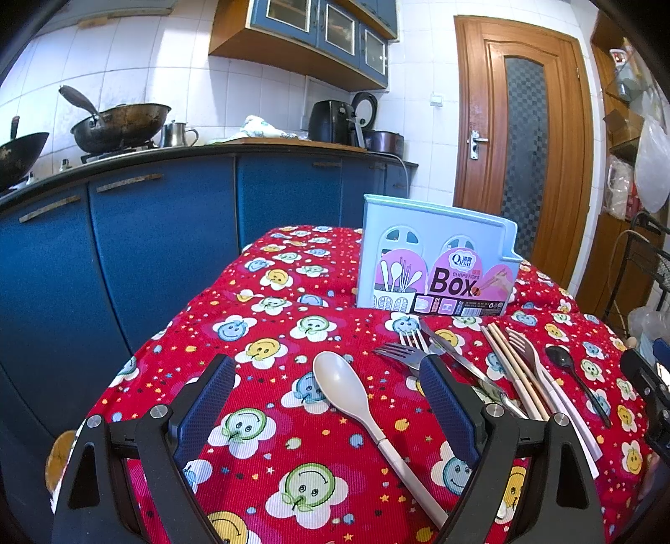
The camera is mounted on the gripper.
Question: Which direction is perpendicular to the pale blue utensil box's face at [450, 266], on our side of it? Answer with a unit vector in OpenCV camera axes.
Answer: (-0.04, 0.36, -0.93)

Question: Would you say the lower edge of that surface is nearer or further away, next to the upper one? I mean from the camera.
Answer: further away

